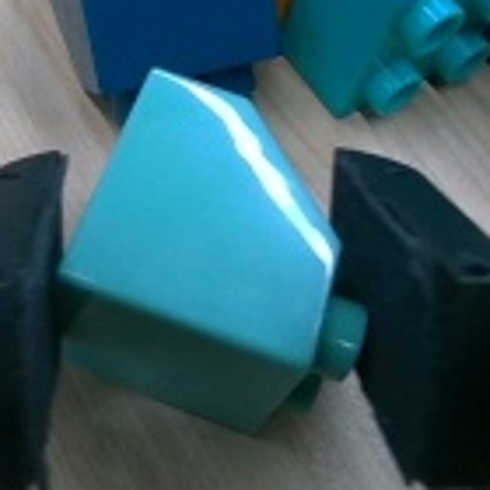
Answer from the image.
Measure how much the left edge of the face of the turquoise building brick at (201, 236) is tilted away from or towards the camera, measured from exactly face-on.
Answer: Towards by 9 deg.
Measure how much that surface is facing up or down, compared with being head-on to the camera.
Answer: Up by 25 deg.
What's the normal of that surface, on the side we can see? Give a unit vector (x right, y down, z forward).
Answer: x=0.19, y=-0.41, z=-0.89
